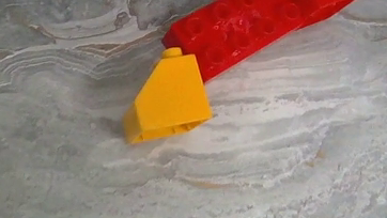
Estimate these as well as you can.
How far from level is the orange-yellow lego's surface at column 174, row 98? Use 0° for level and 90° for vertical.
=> 1°.
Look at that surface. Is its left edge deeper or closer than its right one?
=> Closer.
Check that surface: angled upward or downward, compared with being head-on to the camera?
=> Upward.
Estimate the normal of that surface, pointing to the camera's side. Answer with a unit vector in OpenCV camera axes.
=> (0.33, -0.22, -0.92)
